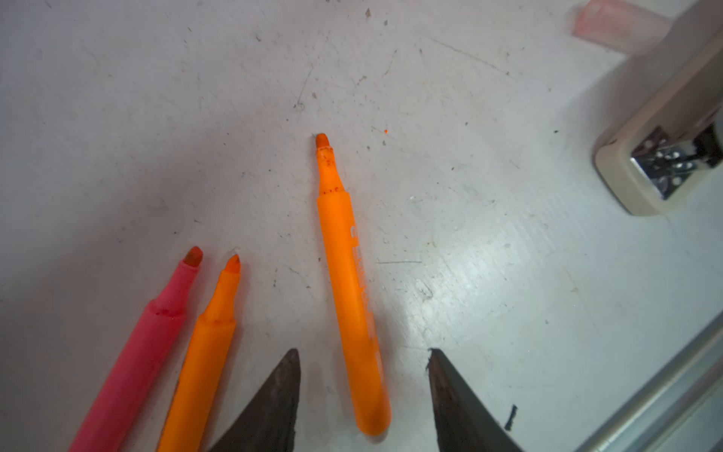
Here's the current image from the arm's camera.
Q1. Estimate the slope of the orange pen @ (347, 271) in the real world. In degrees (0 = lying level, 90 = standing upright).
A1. 5 deg

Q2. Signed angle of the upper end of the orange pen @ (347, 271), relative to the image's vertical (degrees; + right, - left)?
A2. -10

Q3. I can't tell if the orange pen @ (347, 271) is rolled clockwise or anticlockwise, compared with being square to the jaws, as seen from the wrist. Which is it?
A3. anticlockwise

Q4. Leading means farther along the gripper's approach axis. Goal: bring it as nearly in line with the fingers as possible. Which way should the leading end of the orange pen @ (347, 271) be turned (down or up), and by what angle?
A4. turn it down by 57 deg

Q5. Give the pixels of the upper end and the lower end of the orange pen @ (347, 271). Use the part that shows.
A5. (322, 133) and (376, 435)

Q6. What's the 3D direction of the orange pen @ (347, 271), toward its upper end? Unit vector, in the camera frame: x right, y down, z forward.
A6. x=-0.19, y=-0.98, z=0.10

